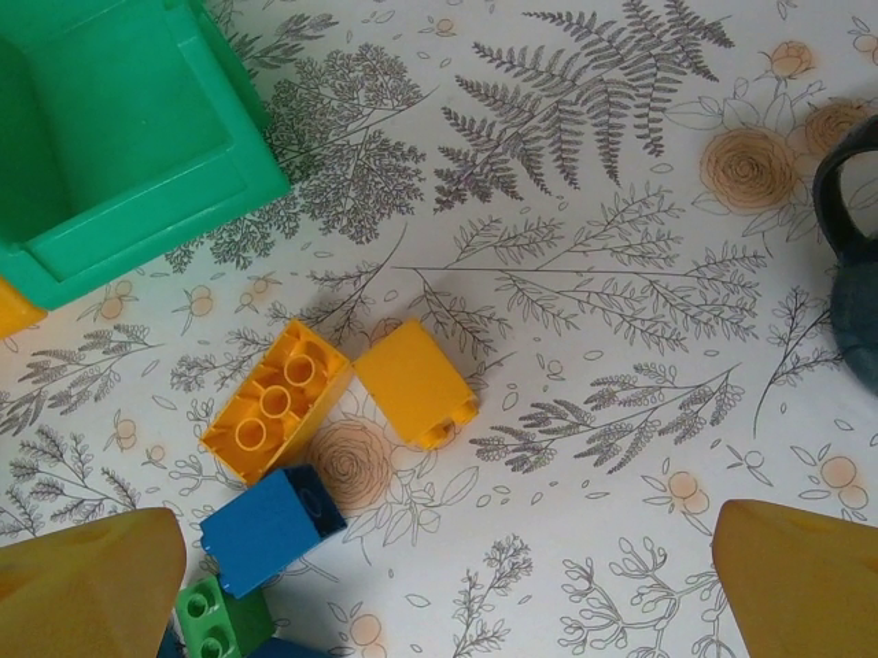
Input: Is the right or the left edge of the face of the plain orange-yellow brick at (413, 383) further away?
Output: The left edge.
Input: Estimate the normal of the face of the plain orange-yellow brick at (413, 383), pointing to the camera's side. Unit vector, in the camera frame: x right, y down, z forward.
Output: [-0.15, -0.20, -0.97]
